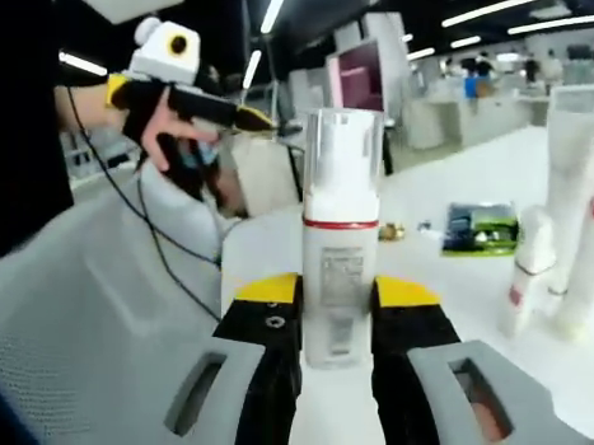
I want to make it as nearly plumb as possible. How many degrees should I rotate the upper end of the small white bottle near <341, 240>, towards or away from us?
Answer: turn it 6 degrees towards us
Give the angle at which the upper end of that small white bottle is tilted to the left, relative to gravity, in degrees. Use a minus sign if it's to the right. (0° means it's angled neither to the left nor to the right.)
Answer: -13
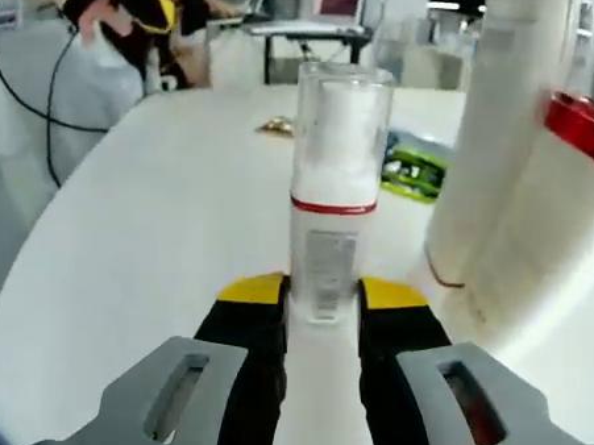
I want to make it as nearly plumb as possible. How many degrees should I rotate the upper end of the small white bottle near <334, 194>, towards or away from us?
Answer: turn it 6 degrees towards us
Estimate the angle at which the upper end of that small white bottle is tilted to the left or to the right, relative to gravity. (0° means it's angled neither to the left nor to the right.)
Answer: 1 degree to the left
